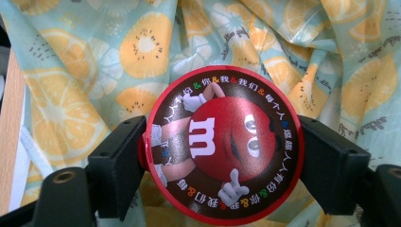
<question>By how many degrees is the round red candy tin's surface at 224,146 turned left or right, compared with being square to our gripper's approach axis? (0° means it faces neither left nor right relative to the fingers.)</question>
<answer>right by 2°</answer>
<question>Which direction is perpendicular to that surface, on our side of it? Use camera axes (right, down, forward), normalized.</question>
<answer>(0.04, -0.18, -0.98)</answer>
